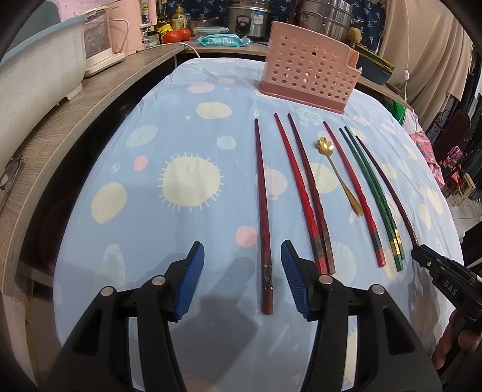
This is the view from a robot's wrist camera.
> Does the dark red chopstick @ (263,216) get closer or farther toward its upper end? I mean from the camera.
farther
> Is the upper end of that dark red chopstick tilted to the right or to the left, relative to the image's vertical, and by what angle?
4° to the left
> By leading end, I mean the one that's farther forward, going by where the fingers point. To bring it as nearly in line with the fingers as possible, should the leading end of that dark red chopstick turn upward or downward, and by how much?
turn it 41° downward
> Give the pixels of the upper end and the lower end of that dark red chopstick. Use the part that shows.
(255,118) and (267,314)
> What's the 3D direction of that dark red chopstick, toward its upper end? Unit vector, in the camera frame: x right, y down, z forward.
x=0.01, y=-0.83, z=0.55
